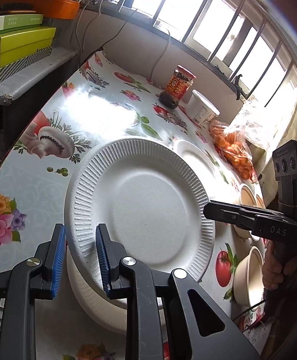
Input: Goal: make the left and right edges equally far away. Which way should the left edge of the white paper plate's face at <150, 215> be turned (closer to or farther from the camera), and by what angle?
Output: Turn it 35 deg farther from the camera.
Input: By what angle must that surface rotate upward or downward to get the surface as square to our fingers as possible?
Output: Turn it 39 deg down.
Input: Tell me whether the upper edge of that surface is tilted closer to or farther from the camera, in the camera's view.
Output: Farther.
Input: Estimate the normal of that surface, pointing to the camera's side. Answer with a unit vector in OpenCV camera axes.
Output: (0.54, -0.42, -0.73)
